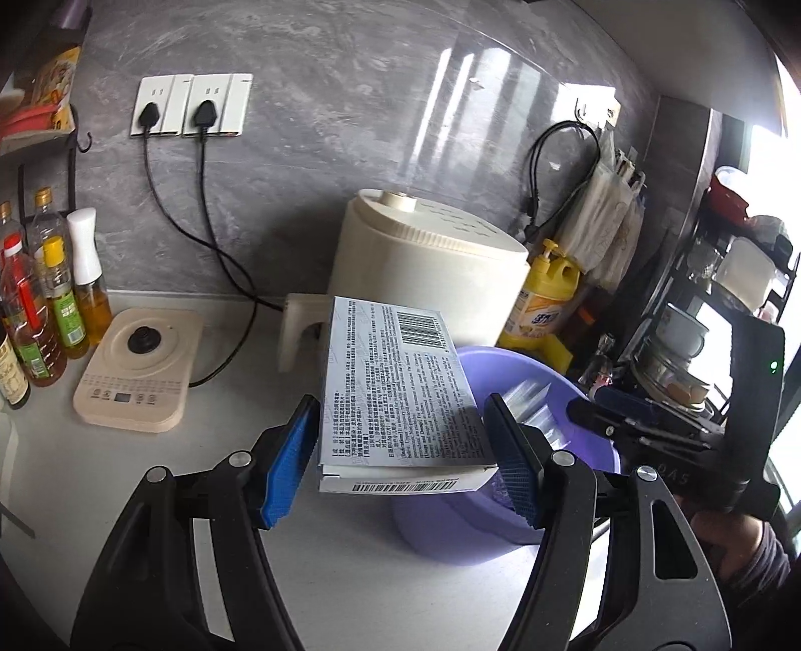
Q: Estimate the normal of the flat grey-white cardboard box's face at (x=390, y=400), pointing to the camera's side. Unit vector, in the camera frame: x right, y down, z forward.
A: x=0.20, y=-0.80, z=-0.57
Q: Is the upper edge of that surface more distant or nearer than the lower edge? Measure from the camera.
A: more distant
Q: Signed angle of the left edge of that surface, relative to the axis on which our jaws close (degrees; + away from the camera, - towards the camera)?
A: -11
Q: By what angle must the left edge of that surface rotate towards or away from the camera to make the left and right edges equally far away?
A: turn it 13° away from the camera
